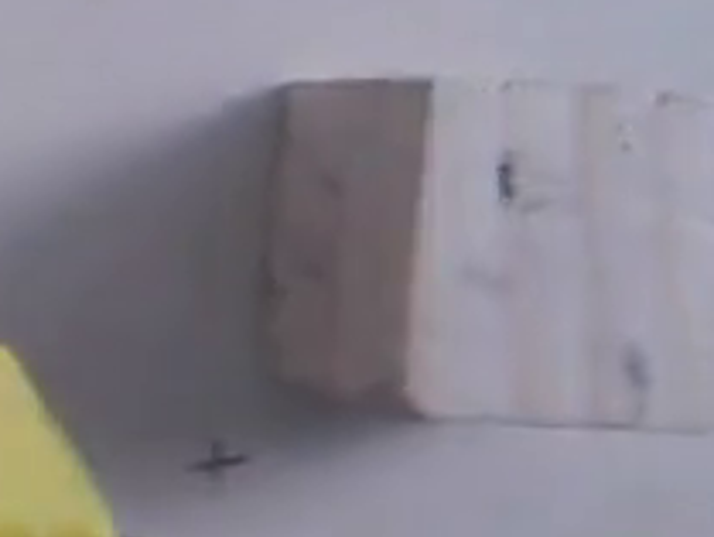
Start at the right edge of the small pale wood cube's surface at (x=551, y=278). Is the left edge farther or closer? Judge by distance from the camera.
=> Closer
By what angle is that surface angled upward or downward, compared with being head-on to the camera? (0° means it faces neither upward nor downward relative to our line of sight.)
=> Downward by 7 degrees
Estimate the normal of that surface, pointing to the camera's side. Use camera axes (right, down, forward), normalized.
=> x=0.45, y=0.09, z=-0.89
